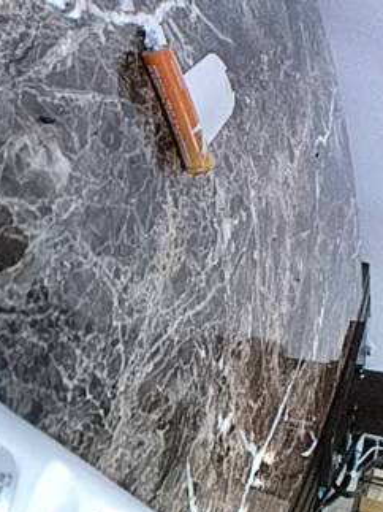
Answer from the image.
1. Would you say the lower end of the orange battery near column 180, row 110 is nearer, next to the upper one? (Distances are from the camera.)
no
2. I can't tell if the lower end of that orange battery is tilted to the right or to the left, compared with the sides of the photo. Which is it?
right
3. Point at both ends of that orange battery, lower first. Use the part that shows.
column 200, row 173 and column 156, row 47
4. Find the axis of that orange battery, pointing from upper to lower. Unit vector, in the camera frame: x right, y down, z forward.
[0.21, 0.84, 0.49]
